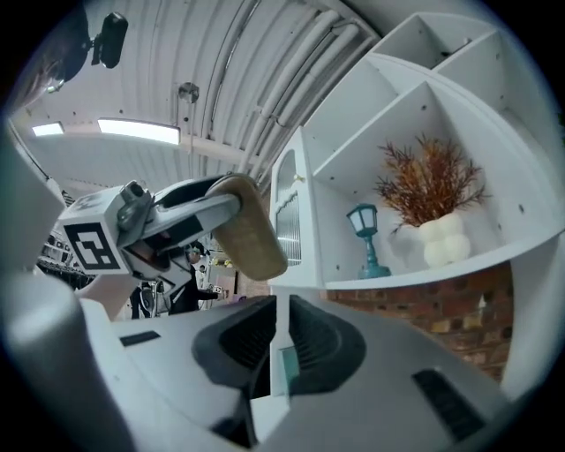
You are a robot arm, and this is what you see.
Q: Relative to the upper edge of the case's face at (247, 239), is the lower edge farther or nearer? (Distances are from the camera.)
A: farther
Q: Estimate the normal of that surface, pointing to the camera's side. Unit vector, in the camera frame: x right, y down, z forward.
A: [0.12, 0.46, -0.88]
